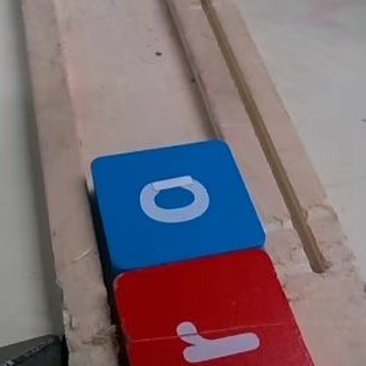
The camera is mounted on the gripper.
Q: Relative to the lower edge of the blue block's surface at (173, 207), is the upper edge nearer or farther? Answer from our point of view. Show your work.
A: Normal (right, down, forward): [-0.01, -0.71, -0.70]
Result: farther
